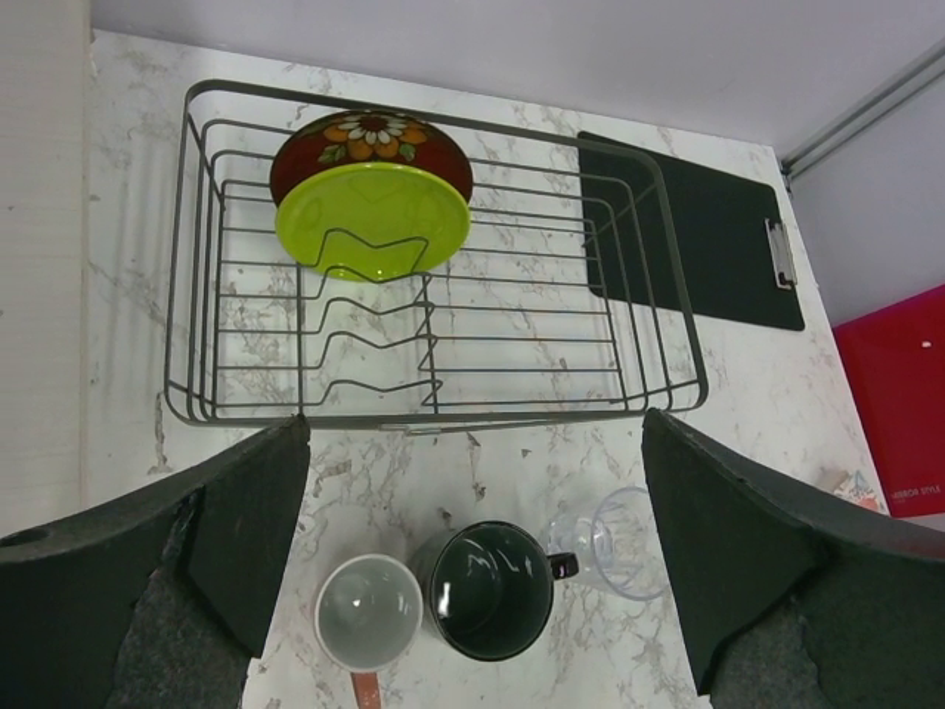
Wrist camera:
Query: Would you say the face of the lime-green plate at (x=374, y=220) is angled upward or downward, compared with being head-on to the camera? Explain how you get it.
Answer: Normal (right, down, forward): x=0.16, y=0.88, z=-0.45
Result: downward
